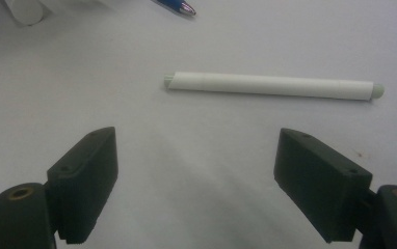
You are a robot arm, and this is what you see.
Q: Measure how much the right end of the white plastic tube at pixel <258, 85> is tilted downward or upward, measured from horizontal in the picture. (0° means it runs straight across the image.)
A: 3 degrees downward
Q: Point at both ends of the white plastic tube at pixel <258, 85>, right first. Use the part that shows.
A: <383, 91> and <164, 80>
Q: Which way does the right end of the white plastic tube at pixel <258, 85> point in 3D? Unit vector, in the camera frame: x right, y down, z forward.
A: x=1.00, y=0.07, z=-0.02
